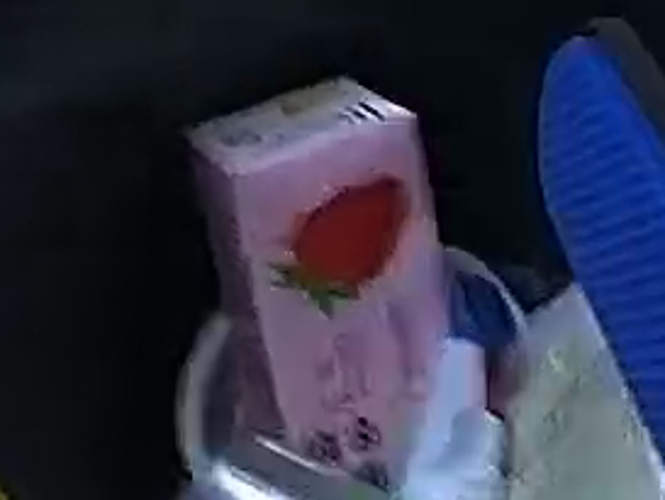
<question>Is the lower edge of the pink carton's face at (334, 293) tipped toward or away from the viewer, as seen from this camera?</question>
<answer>away from the viewer</answer>
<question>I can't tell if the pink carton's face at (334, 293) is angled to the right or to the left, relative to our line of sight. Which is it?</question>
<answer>to the right</answer>
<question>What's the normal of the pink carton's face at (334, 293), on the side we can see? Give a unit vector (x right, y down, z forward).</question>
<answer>x=0.34, y=0.32, z=-0.88</answer>
